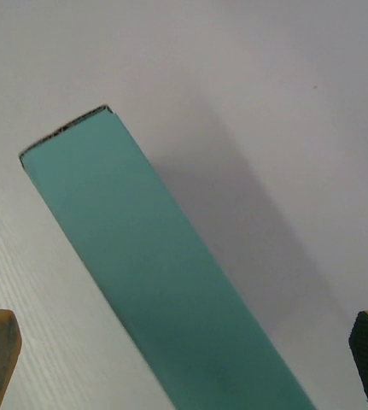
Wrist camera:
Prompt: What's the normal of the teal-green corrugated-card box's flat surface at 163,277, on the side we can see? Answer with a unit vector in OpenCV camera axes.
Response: x=0.07, y=-0.14, z=-0.99

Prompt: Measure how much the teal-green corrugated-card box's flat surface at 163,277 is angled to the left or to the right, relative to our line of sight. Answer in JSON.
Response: {"direction": "right", "degrees": 1}

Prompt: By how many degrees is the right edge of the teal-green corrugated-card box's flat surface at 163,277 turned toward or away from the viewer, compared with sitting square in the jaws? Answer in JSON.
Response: {"direction": "away", "degrees": 4}

